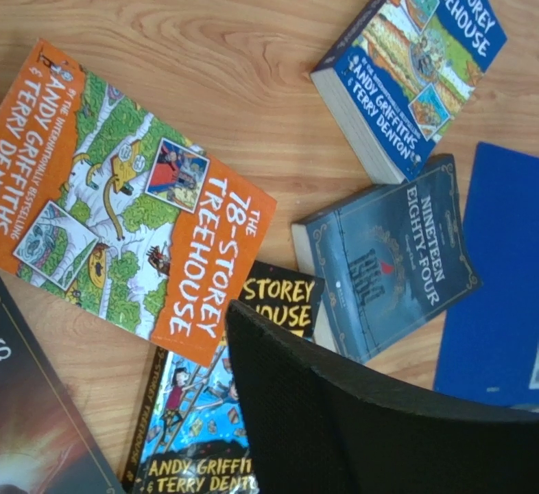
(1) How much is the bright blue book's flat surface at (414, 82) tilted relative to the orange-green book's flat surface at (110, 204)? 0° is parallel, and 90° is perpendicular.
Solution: 4 deg
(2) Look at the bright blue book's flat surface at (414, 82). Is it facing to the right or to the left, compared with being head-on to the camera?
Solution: To the right
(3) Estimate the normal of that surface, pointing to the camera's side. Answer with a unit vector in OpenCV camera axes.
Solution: x=0.67, y=0.07, z=-0.74
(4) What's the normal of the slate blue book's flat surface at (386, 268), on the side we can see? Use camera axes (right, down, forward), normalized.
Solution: x=0.67, y=0.04, z=-0.74
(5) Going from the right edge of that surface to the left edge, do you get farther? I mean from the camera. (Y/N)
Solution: N
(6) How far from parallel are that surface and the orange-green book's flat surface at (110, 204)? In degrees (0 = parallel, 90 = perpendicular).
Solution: 2 deg
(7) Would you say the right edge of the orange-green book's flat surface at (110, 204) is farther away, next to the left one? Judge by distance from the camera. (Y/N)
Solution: Y
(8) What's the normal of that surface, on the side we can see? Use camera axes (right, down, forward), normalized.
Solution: x=0.68, y=0.01, z=-0.74
